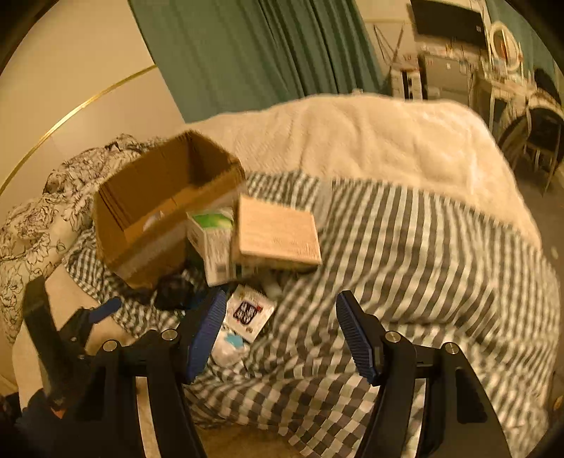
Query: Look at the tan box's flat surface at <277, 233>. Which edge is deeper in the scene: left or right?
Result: Right.
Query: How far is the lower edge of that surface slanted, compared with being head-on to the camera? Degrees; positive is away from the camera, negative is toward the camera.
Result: -31
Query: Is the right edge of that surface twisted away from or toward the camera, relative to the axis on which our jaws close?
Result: Away.
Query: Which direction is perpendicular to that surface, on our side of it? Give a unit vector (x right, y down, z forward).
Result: x=0.47, y=-0.48, z=-0.74
